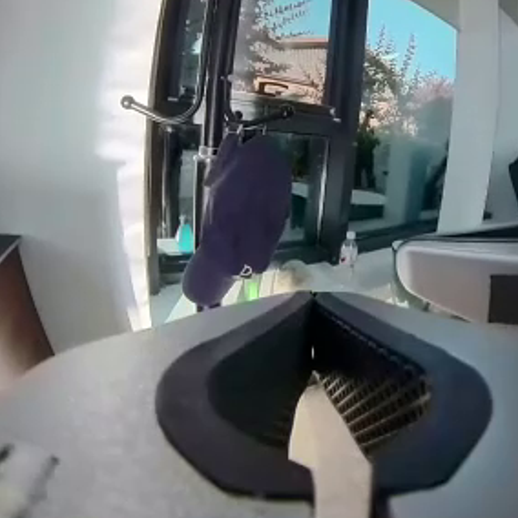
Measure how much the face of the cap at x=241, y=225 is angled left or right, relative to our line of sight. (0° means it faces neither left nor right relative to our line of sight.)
7° right
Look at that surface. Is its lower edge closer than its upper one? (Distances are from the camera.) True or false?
False
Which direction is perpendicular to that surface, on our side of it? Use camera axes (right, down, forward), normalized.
[0.18, 0.52, -0.84]
